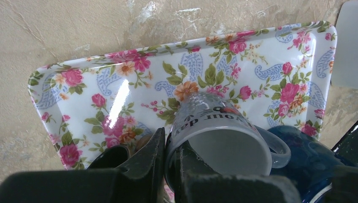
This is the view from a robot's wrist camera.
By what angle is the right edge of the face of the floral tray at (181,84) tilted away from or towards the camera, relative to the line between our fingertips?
9° away
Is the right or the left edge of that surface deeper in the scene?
right
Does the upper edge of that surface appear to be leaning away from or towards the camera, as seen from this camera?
towards
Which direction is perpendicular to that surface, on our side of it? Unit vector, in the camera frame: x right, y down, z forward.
[0.15, 0.34, -0.93]
